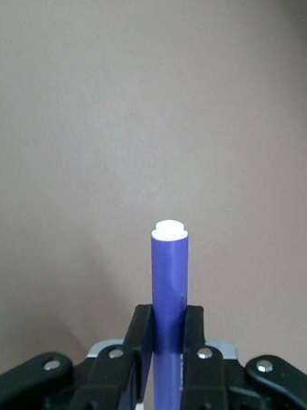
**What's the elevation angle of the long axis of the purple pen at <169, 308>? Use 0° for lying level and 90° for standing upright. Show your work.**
Ends: upper <171, 220>; lower <166, 409>
Axis, lower to upper (right, down, forward): x=0.01, y=-0.98, z=-0.22
Up: x=0.11, y=-0.03, z=-0.99
Result: 14 degrees.

